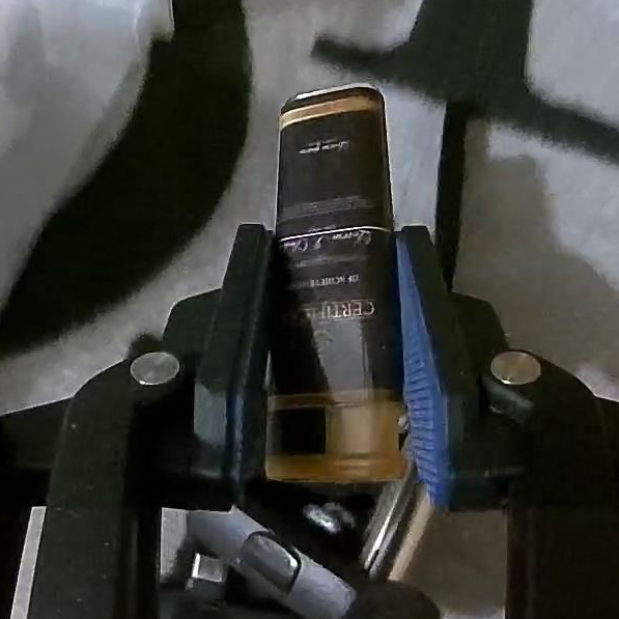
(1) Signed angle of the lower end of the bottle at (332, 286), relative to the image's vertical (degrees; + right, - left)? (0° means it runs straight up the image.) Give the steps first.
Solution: Ends: lower (333, 483); upper (331, 86)
Result: 0
